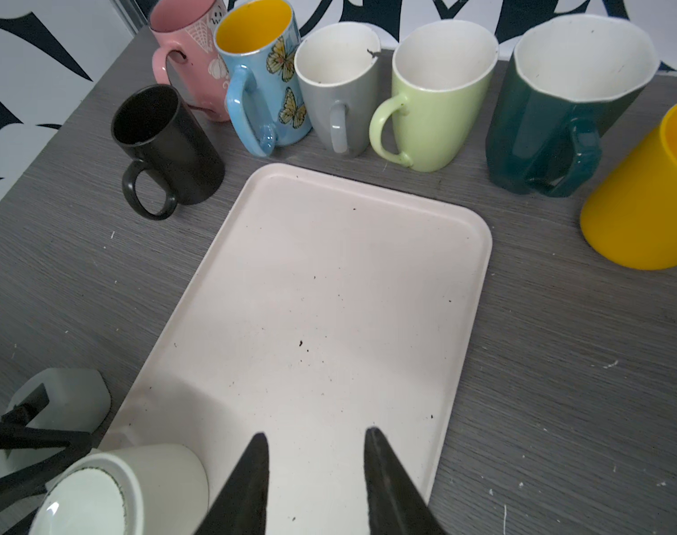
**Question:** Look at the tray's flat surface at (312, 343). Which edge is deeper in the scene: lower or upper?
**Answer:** Upper.

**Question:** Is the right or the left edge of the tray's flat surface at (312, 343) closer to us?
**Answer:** Right.

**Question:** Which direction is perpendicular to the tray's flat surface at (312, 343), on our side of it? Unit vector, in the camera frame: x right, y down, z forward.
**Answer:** x=-0.15, y=-0.40, z=-0.90

